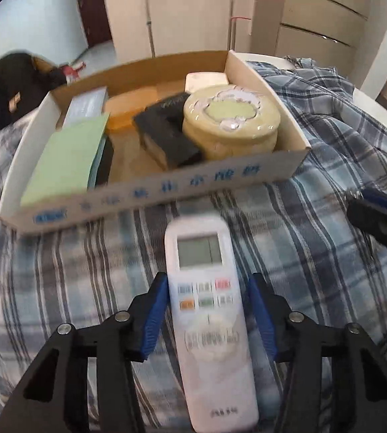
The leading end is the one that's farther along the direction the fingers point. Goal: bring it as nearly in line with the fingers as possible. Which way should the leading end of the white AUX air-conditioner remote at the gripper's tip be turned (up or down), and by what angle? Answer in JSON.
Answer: {"turn": "down", "degrees": 53}
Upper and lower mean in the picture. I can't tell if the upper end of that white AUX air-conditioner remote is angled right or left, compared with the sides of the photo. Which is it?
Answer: left
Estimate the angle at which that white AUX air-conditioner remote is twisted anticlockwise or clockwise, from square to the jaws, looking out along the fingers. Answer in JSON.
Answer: {"direction": "anticlockwise", "degrees": 12}
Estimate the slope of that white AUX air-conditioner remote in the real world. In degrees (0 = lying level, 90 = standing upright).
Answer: 1°
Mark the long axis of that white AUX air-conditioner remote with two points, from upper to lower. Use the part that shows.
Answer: (192, 215) and (232, 431)
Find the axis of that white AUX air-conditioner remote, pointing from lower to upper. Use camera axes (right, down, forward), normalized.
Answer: x=-0.14, y=-0.90, z=0.41
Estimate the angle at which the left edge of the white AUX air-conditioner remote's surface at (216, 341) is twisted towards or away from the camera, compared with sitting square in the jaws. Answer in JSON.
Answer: {"direction": "towards", "degrees": 2}
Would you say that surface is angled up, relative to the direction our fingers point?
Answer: yes
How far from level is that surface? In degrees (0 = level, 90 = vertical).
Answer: 2°
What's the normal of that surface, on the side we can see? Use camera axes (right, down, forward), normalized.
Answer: x=-0.02, y=-0.39, z=-0.92
